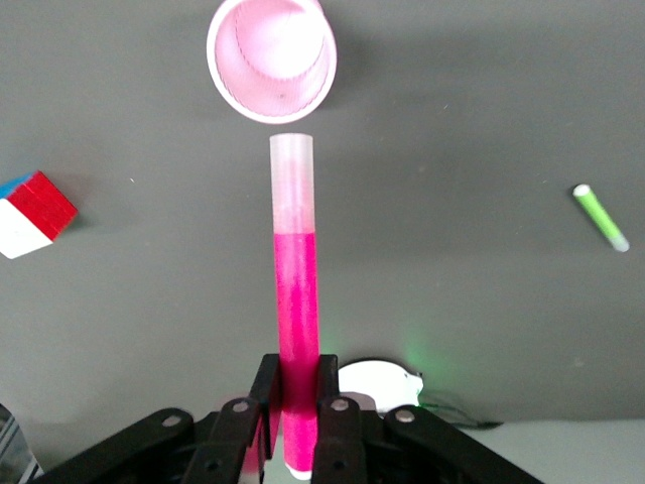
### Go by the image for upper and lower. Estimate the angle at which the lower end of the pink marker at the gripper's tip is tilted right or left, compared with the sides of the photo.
1° right

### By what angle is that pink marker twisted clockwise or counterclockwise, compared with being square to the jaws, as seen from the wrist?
0°

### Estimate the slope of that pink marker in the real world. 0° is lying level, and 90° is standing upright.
34°

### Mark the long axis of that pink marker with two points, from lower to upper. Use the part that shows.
[300, 479] and [292, 133]

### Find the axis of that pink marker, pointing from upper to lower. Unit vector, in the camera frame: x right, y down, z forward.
[0.02, 1.00, 0.06]

